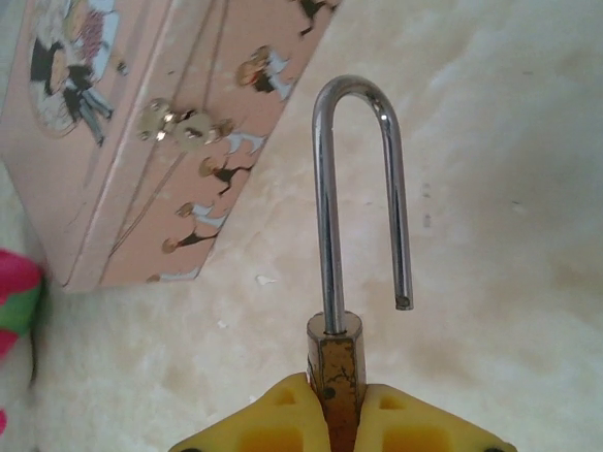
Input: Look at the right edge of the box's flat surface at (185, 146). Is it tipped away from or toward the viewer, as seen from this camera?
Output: Away.
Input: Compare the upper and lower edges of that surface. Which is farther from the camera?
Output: Lower.
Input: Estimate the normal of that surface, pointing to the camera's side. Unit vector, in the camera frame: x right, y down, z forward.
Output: x=0.59, y=0.62, z=-0.52
